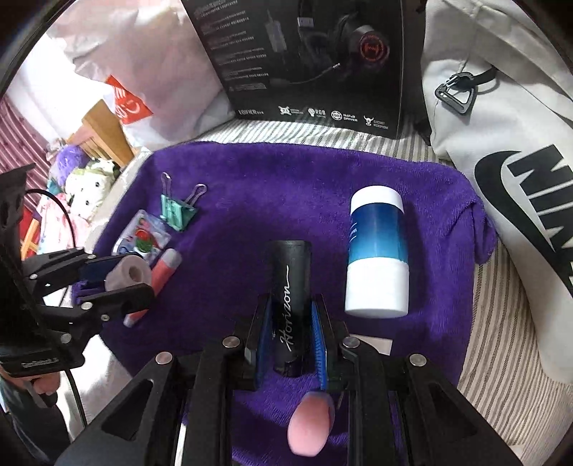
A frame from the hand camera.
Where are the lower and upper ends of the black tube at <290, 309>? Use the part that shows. <291, 376> and <290, 240>
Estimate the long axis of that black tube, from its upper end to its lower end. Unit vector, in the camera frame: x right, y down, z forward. [0.00, 1.00, 0.01]
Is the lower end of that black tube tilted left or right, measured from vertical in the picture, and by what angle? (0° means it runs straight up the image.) 0°
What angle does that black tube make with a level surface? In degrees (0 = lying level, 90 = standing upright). 29°
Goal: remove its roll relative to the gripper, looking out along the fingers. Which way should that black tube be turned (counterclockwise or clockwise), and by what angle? 0°
